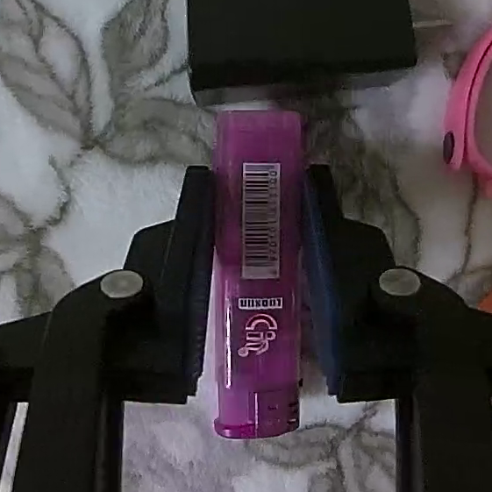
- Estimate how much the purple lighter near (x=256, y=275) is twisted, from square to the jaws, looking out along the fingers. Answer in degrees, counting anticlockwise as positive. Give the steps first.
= Ends: upper (x=252, y=110); lower (x=259, y=438)
Axis, lower to upper (right, down, forward): [-0.02, -1.00, 0.03]
Fingers: [0.00, -0.60, 0.80]
Result: 1
